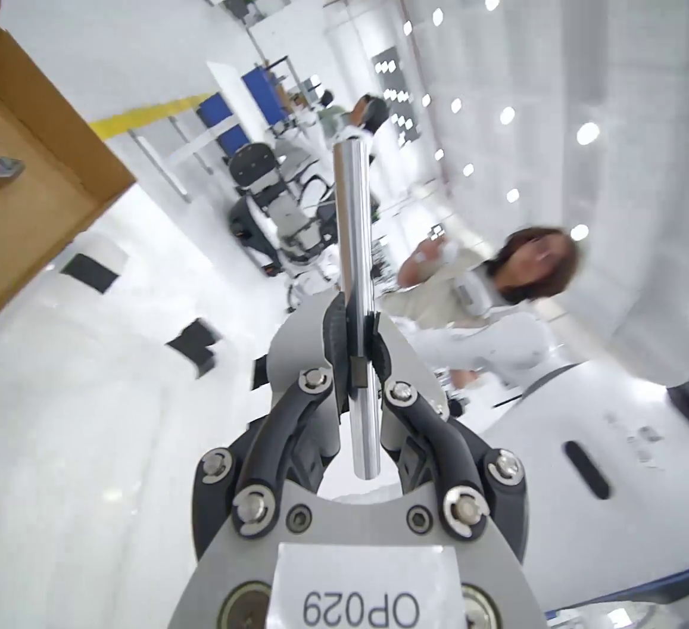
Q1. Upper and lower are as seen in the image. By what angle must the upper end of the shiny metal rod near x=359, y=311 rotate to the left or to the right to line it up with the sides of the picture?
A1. Turn it 3° right.

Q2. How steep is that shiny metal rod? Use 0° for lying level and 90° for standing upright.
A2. 23°.

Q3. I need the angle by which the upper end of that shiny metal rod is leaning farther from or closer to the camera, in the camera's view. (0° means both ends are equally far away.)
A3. 16° closer.

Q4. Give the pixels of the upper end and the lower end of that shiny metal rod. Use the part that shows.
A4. x=351, y=139 and x=368, y=479

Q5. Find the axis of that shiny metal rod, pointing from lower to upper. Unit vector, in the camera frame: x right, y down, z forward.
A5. (-0.06, -0.98, -0.21)

